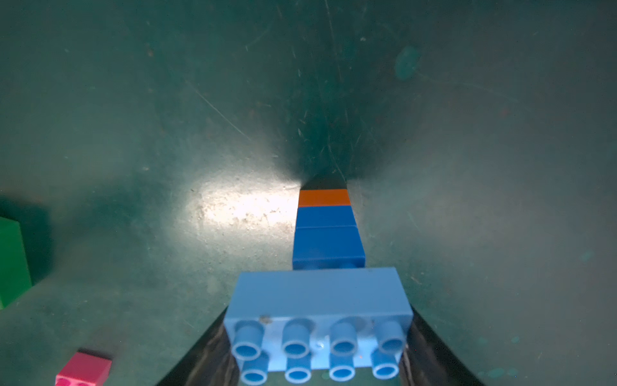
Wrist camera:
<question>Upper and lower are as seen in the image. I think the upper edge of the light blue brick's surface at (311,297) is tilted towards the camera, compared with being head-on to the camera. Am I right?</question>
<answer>Nope.</answer>
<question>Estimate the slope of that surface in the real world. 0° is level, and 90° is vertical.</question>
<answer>83 degrees.</answer>
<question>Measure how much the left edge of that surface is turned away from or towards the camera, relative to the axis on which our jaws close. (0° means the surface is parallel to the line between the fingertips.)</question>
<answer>0 degrees.</answer>
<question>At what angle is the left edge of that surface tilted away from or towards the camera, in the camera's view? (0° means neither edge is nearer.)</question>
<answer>1 degree towards the camera.</answer>
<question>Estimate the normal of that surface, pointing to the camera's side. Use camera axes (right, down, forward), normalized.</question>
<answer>[0.01, -0.85, -0.53]</answer>
